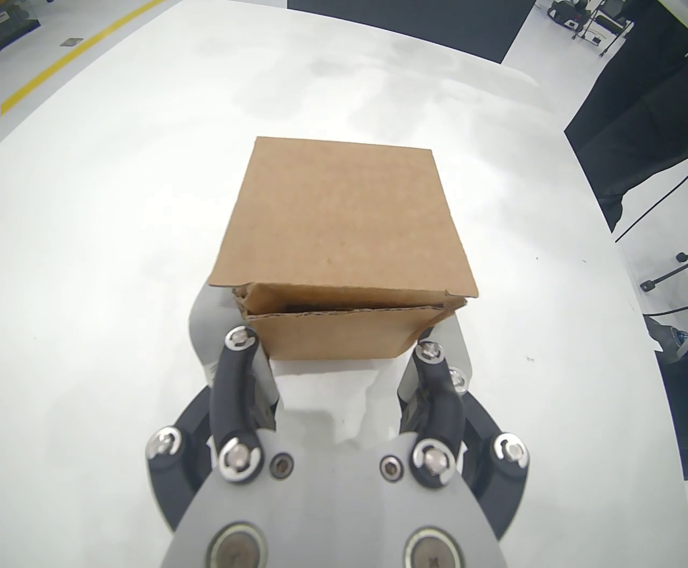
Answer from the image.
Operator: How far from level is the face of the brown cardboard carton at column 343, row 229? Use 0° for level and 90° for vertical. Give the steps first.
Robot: Normal (right, down, forward): (0.07, -0.51, -0.85)
Up: (0.16, -0.44, -0.88)
Result: 7 deg.
